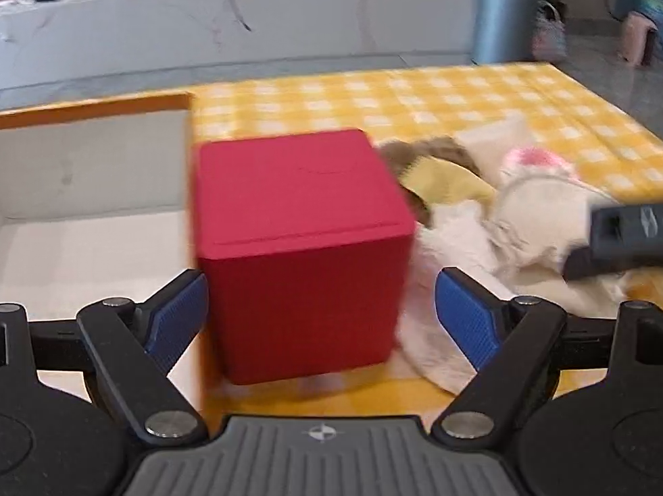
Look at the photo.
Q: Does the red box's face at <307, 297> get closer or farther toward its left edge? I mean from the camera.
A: Closer.
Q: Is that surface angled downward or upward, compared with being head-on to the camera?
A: Down.
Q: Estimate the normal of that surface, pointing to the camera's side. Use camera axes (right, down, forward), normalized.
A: x=0.22, y=0.65, z=-0.73
